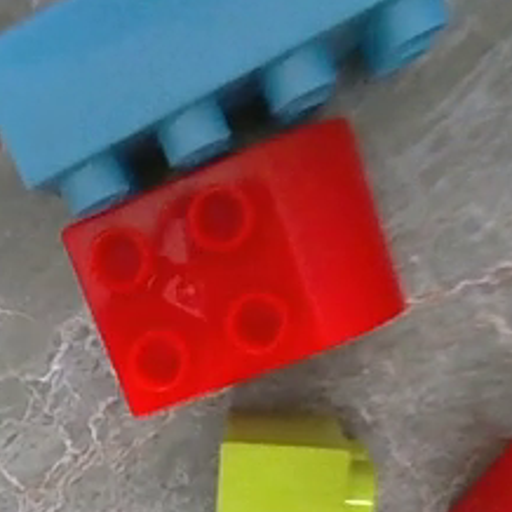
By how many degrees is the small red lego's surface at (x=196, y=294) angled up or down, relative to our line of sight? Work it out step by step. Normal (right, down, forward): x=0.06, y=0.02, z=-1.00
Result: down by 3°
